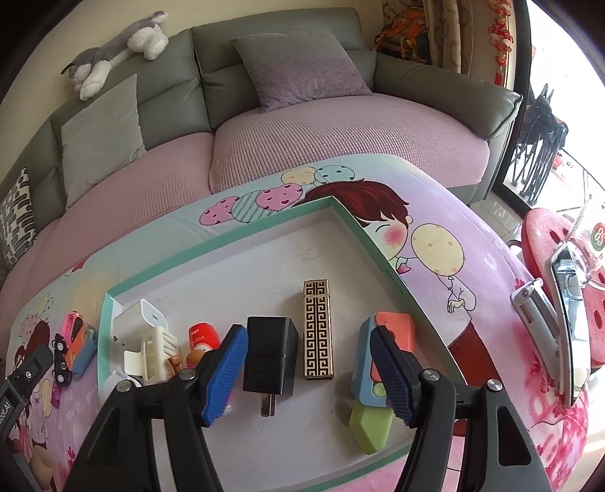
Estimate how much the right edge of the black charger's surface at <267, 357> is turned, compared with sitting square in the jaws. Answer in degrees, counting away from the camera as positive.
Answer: -5
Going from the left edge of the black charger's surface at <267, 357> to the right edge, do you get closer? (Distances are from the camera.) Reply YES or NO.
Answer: YES
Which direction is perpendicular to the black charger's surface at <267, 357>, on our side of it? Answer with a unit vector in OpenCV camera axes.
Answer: (-0.10, -0.57, -0.82)
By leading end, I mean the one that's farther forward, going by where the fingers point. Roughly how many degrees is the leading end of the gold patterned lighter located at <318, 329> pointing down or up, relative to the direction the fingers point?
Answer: Up by 39°.
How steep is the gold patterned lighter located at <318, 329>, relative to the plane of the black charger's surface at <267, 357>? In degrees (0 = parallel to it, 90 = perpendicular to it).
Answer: 7°.
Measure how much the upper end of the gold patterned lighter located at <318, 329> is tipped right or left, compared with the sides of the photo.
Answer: Left by 1°.
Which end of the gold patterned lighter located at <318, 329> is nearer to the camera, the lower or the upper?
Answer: The lower end.
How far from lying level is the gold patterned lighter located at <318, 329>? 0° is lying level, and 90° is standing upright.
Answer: 0°.
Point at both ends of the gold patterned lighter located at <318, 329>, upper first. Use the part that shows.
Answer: <316, 279> and <319, 379>
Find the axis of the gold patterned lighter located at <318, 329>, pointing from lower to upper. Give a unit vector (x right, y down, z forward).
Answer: (0.01, -0.75, 0.66)
